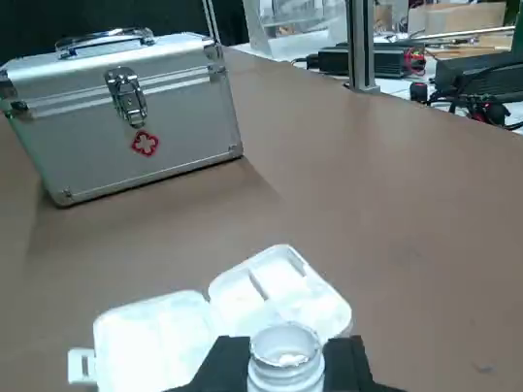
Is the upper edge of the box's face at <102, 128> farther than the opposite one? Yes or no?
no
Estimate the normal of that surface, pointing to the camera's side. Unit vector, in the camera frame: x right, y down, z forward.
(0.35, 0.39, -0.85)
